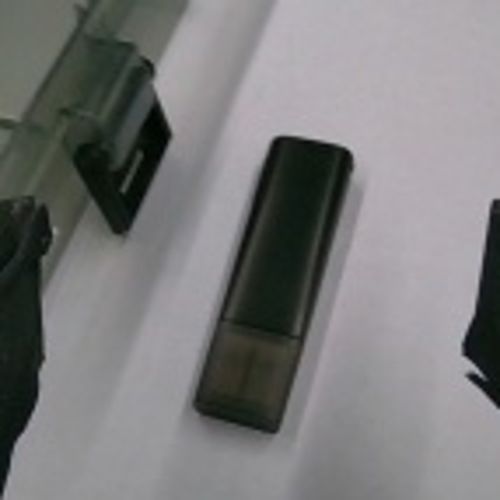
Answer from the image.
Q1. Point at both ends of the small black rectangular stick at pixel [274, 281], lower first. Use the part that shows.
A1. [234, 422] and [313, 140]

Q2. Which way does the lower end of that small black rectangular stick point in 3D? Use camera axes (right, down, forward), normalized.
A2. x=-0.25, y=0.83, z=-0.50

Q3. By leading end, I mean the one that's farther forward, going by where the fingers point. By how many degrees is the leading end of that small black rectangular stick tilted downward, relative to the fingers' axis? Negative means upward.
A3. -42

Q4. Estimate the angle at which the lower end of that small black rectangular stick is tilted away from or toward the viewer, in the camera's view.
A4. 29° toward

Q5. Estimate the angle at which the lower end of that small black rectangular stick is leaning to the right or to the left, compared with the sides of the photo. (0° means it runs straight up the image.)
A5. 16° left

